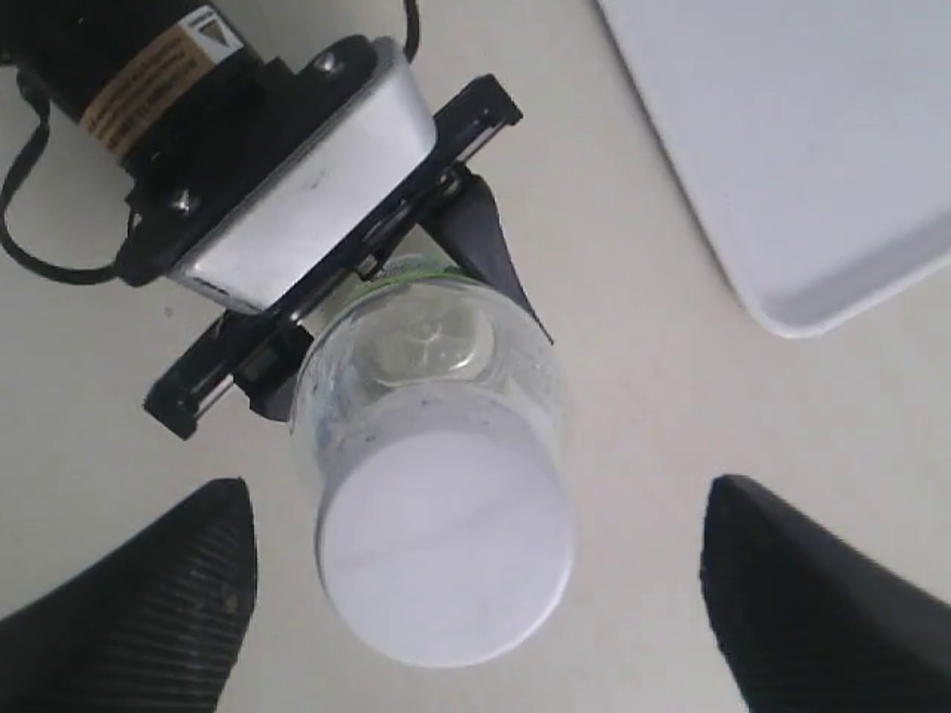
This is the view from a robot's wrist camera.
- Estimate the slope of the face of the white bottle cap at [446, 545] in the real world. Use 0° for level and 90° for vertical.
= 6 degrees
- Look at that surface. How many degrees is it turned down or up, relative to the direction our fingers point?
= up by 22 degrees
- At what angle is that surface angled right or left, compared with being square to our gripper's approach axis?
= right by 3 degrees
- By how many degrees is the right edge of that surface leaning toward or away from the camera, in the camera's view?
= away from the camera by 2 degrees
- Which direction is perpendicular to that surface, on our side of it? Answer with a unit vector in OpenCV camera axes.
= (0.07, 0.02, -1.00)
